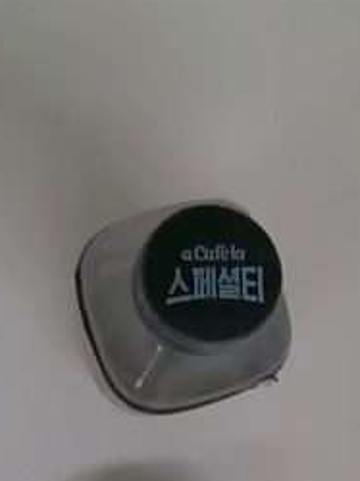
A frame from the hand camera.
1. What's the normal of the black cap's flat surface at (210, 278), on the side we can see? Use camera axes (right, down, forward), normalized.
(0.13, -0.24, -0.96)
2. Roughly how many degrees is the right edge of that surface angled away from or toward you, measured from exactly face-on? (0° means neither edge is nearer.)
10 degrees away
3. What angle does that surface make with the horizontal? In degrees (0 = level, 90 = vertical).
1 degree
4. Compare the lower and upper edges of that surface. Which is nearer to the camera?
Lower
